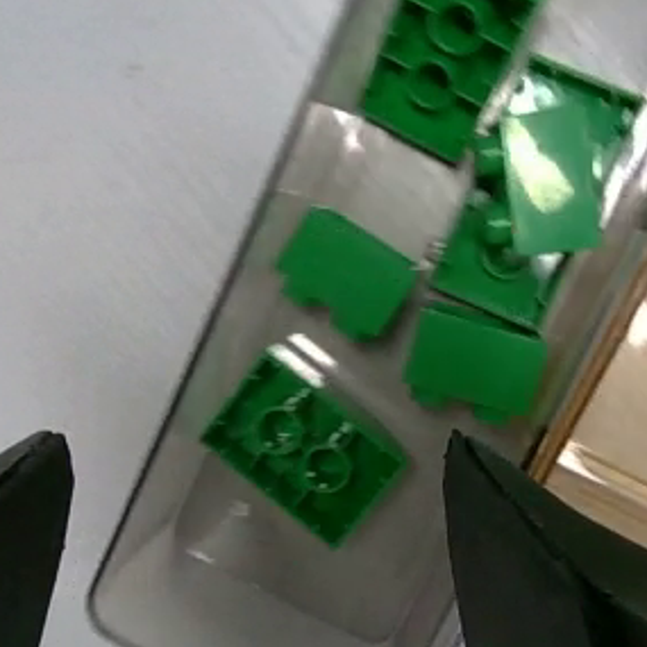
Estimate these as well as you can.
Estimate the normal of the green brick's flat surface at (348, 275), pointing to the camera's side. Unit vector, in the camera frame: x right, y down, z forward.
x=-0.14, y=0.08, z=-0.99
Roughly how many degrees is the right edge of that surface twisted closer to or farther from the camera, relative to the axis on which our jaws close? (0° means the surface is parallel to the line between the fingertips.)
closer by 10°
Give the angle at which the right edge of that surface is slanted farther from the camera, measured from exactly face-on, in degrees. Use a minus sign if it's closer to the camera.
-6
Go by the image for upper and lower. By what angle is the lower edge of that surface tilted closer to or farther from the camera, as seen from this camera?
farther by 1°
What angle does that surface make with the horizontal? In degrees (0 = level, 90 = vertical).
1°
